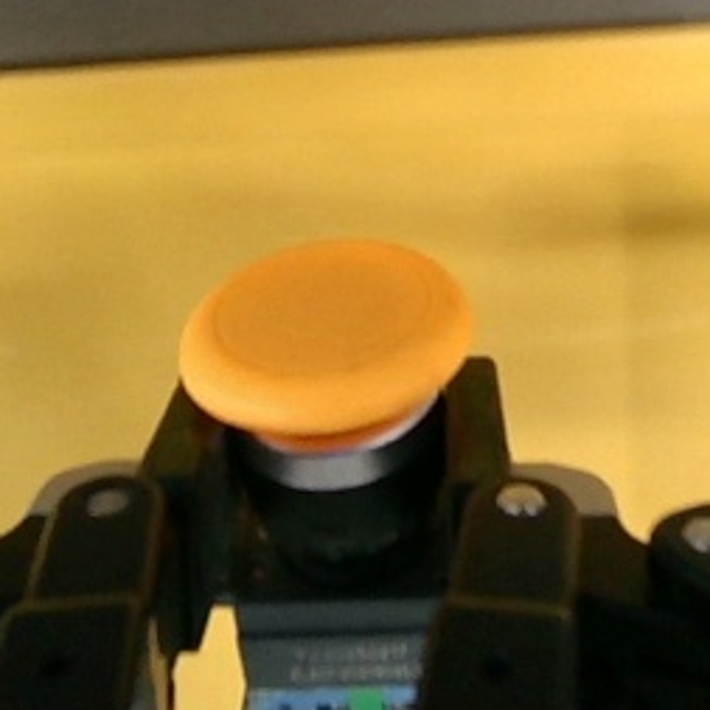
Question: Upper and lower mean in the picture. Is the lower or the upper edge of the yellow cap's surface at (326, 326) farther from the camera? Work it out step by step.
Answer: Normal (right, down, forward): x=-0.11, y=-0.79, z=-0.61
Result: The upper edge.

